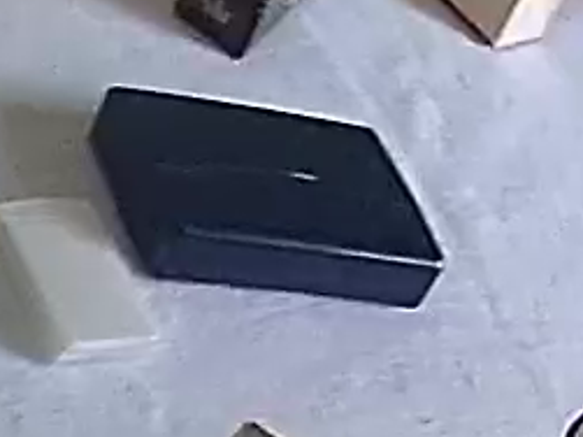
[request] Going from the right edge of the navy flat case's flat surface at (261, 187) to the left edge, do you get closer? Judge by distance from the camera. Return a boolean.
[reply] True
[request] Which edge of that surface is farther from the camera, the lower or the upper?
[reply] Upper
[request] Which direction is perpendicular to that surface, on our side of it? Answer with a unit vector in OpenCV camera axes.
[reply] (0.46, -0.66, -0.59)
